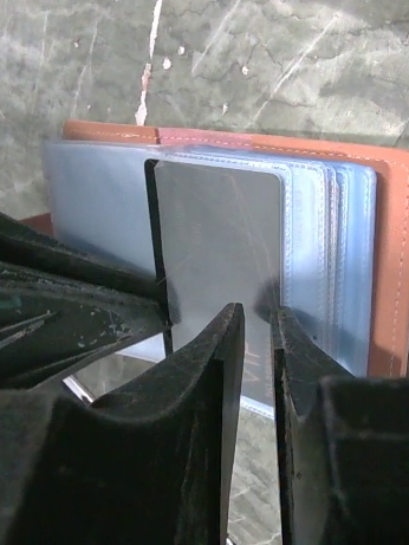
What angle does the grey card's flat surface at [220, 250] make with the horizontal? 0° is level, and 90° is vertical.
5 degrees

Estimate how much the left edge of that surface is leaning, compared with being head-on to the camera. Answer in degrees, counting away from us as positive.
38

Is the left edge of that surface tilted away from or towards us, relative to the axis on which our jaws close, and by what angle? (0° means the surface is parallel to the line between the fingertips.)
30 degrees away

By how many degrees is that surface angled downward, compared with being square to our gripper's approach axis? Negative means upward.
-28

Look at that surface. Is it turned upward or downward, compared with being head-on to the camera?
Down

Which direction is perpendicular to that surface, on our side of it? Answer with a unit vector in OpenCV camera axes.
x=-0.61, y=0.35, z=-0.71

